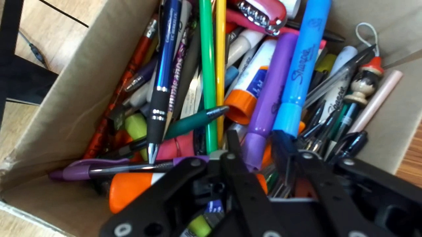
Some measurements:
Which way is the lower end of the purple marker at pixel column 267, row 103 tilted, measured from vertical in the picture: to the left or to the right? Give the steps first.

Ends: lower column 246, row 169; upper column 290, row 33
Result: to the left

